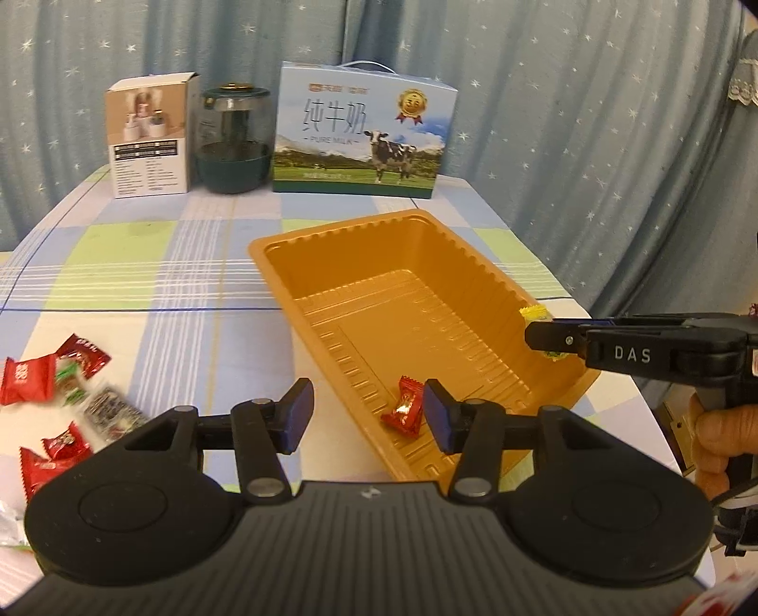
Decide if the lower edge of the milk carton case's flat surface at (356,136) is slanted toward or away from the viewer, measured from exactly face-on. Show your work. Normal (right, down, forward): (0.24, 0.66, -0.72)
Result: away
